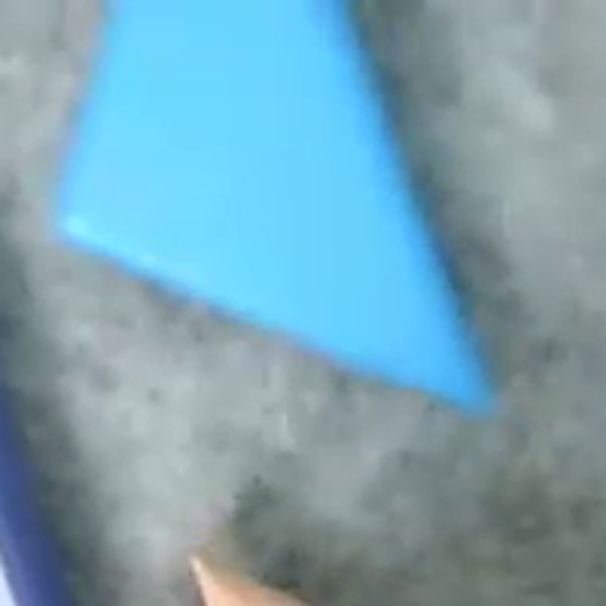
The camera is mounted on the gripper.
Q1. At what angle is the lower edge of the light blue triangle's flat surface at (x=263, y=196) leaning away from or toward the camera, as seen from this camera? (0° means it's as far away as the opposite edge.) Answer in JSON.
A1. {"direction": "away", "degrees": 3}

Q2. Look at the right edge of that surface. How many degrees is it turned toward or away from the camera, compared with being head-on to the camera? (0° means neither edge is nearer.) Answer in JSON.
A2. {"direction": "toward", "degrees": 7}

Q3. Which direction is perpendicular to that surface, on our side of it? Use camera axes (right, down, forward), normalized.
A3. (-0.10, 0.13, -0.99)

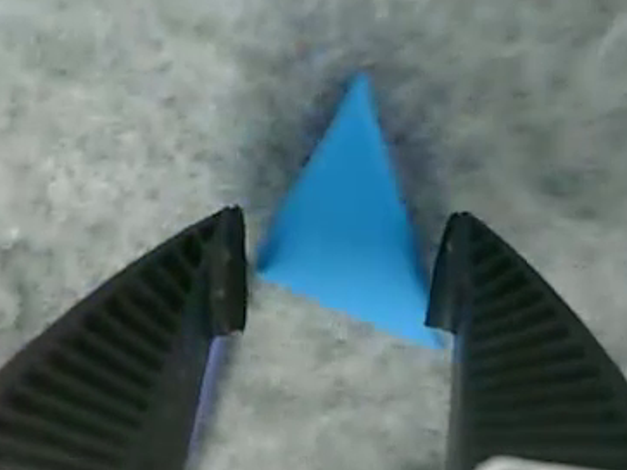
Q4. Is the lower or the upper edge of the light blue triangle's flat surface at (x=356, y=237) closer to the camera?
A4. the upper edge

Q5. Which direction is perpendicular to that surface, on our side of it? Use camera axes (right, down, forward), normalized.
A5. (-0.01, 0.43, -0.90)

